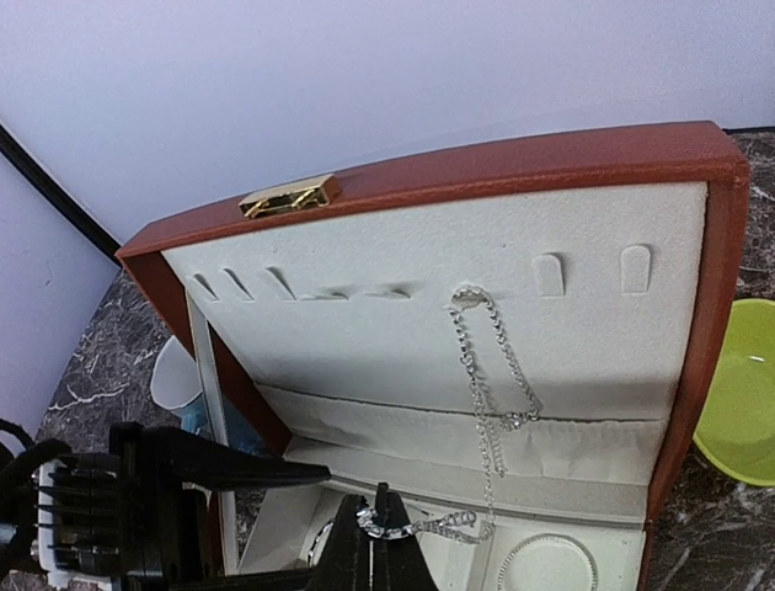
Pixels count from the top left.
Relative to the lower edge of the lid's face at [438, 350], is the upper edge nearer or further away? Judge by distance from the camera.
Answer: Nearer.
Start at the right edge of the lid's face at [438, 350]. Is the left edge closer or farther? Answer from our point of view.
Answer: Farther.
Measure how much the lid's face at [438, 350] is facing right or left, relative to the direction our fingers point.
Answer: 24° left.
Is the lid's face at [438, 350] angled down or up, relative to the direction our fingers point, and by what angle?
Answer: 18° down.
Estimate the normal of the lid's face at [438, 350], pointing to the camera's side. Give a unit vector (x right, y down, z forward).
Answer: x=-0.37, y=0.63, z=-0.68
